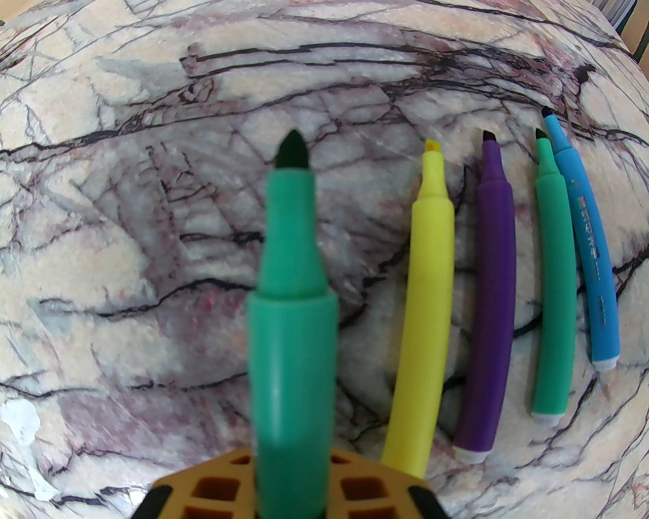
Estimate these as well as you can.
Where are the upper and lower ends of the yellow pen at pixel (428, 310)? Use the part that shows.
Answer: (429, 140) and (401, 475)
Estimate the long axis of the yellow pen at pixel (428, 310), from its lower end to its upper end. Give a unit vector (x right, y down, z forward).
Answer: (0.11, -0.97, 0.20)
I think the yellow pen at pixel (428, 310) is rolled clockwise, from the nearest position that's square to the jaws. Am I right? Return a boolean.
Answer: true
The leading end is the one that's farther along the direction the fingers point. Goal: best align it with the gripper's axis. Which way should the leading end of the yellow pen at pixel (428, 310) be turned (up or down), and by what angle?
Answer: turn it 52° down
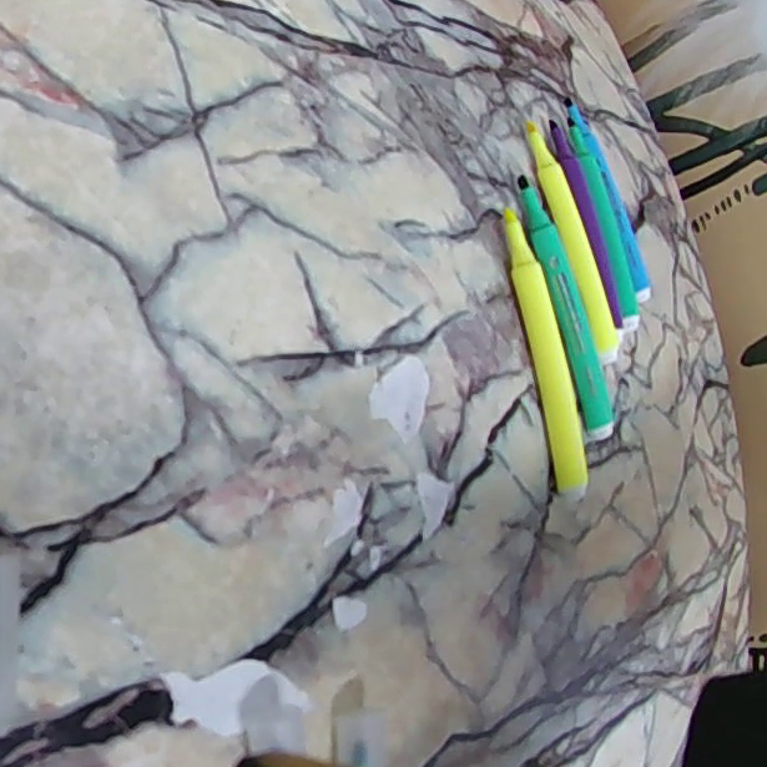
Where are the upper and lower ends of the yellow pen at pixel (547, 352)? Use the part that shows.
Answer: (506, 209) and (575, 499)
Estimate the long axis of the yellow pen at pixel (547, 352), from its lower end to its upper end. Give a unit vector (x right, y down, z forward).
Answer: (-0.25, -0.97, 0.05)
